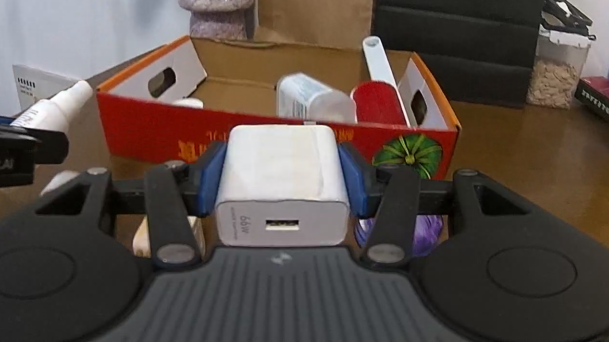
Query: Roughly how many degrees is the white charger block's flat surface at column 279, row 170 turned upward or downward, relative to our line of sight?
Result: upward by 48°
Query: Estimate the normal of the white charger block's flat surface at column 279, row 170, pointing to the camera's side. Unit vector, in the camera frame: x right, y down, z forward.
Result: (0.02, -0.74, -0.67)
